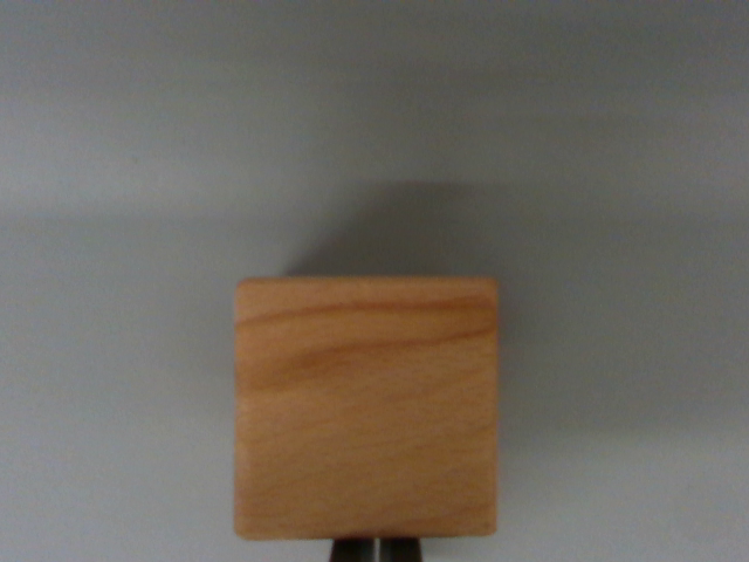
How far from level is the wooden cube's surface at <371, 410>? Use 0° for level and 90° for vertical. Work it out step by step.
Normal (right, down, forward): [0.00, 0.01, -1.00]
Up: [0.04, 0.02, -1.00]
Result: 3 degrees
